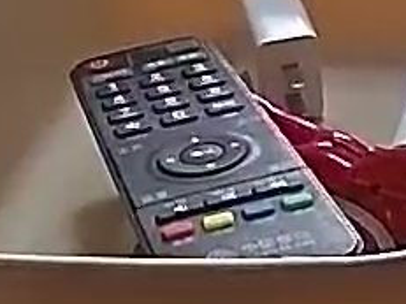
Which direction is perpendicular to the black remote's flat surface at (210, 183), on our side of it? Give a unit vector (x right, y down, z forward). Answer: [-0.14, -0.89, -0.43]
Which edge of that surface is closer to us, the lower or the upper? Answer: lower
